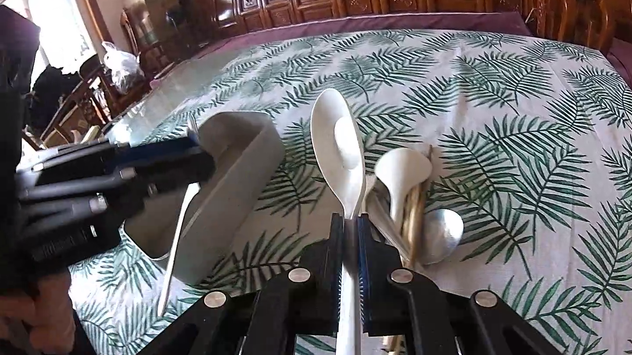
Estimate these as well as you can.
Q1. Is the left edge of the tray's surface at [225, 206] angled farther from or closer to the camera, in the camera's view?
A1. closer to the camera

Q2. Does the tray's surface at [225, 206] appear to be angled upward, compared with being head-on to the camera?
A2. no

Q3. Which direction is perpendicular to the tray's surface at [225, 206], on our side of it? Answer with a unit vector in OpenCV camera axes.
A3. x=0.86, y=0.15, z=-0.48

